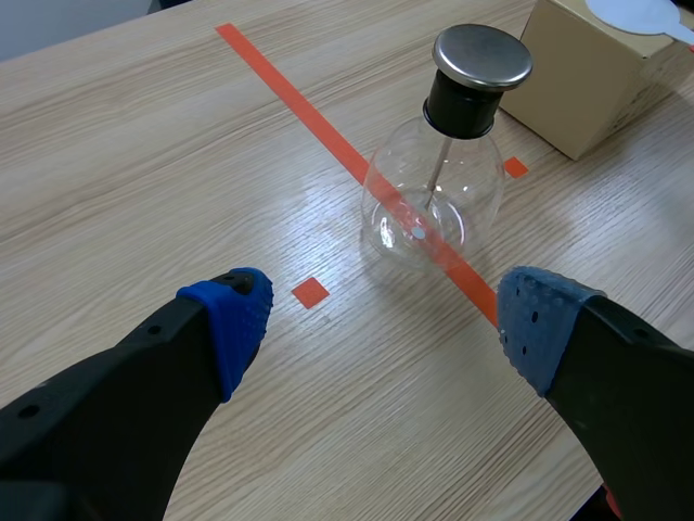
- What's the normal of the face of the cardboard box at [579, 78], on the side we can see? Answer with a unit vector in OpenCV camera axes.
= x=-0.77, y=0.53, z=-0.36
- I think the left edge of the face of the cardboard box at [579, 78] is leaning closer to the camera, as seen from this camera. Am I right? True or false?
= False
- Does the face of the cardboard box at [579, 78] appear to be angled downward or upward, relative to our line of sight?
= Down
